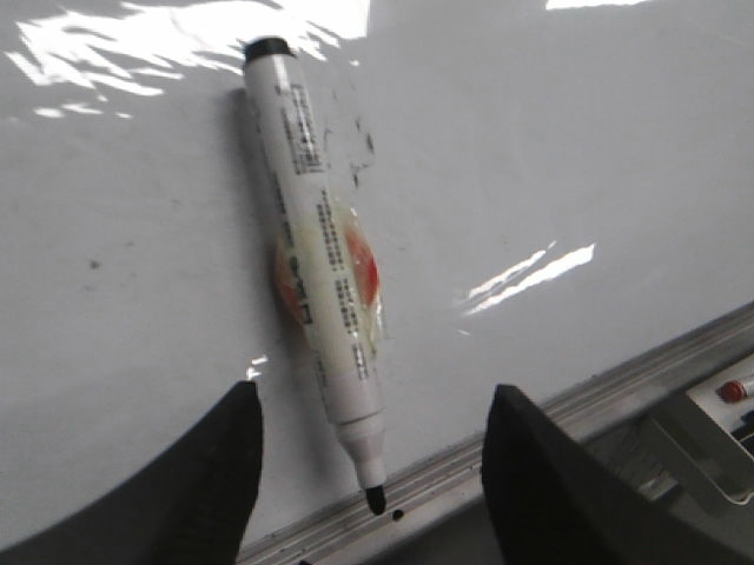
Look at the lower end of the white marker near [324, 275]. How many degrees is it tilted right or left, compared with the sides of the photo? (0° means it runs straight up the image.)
14 degrees right.
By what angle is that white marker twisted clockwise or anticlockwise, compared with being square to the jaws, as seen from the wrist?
17 degrees anticlockwise.
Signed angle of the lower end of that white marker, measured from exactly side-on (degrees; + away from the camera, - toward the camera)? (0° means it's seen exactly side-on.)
1
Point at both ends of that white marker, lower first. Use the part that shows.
[382, 513] and [265, 38]
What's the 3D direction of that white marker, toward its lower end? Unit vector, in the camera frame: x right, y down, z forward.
x=0.24, y=0.97, z=0.05
